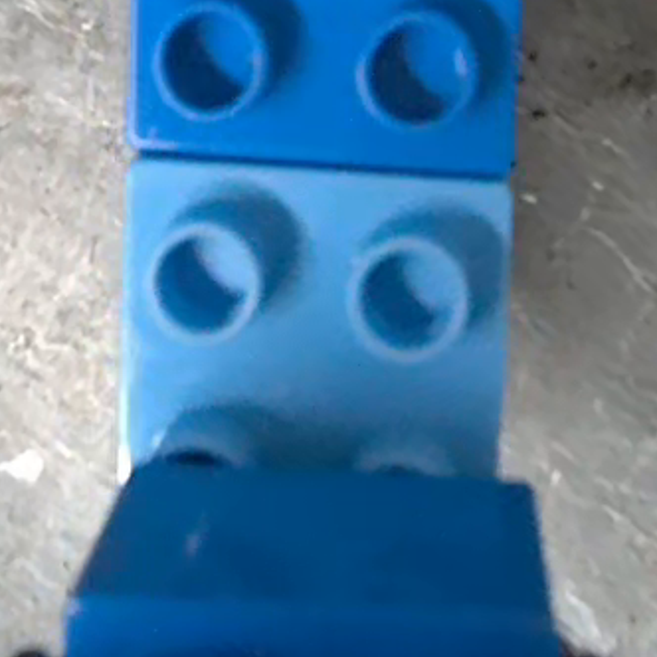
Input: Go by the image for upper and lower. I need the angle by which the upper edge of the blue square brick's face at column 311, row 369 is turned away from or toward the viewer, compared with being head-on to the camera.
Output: Toward by 20°.
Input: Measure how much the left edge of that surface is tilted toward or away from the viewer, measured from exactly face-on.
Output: Away by 5°.
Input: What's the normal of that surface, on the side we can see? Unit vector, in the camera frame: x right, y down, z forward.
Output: x=-0.07, y=0.32, z=-0.95
